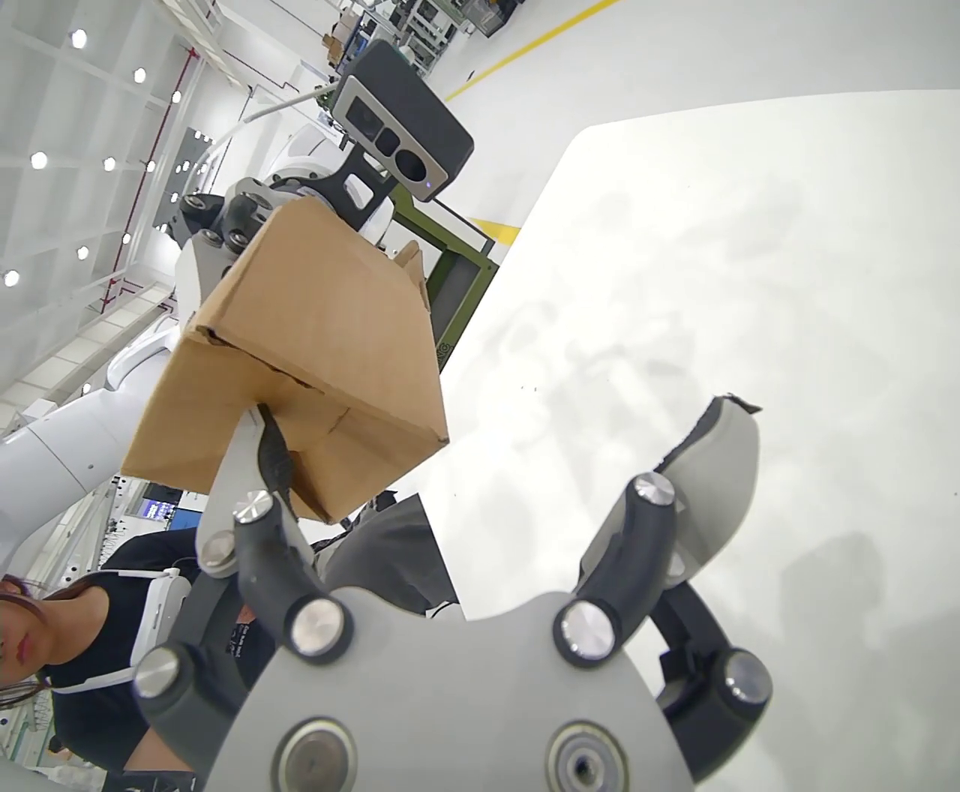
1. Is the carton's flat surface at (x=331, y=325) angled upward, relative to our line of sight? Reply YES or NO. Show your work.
Normal (right, down, forward): (0.75, -0.52, -0.40)
Result: YES
